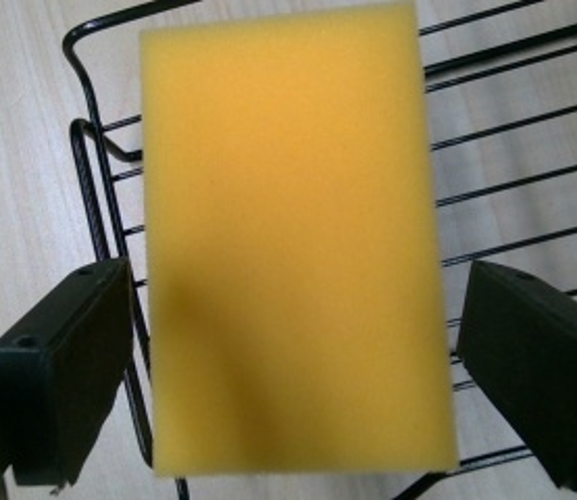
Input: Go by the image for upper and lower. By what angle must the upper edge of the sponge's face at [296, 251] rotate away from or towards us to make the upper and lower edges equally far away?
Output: turn it towards us by 5 degrees
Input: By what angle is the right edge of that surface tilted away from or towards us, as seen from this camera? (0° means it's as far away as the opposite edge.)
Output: away by 1 degree
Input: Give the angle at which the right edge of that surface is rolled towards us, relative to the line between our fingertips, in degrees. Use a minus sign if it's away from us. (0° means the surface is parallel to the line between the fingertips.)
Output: 5
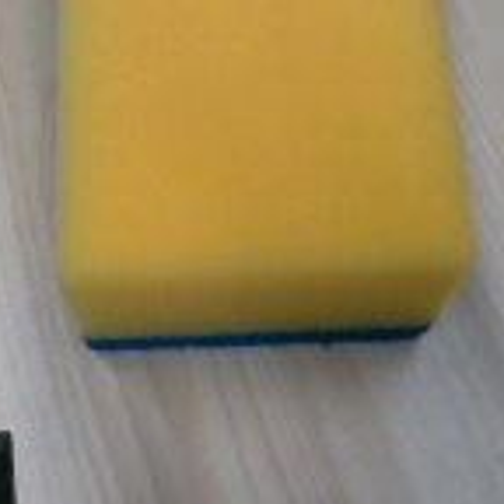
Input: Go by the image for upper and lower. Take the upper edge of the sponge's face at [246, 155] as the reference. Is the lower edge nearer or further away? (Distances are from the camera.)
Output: nearer
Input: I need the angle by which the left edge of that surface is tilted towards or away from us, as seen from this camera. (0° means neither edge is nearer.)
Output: towards by 3 degrees
